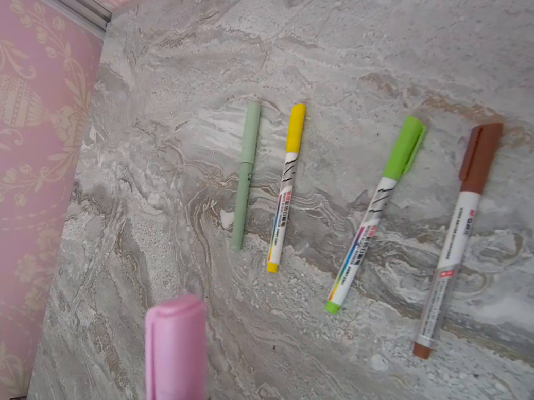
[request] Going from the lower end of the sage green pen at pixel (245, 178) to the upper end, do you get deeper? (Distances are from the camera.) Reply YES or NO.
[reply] YES
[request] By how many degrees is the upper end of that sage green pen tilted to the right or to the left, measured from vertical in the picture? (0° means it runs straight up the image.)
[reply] 7 degrees to the right
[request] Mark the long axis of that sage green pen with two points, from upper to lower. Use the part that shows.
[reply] (254, 101) and (236, 250)
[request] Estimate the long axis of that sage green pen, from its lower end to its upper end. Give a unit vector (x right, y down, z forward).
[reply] [0.11, -0.98, 0.18]
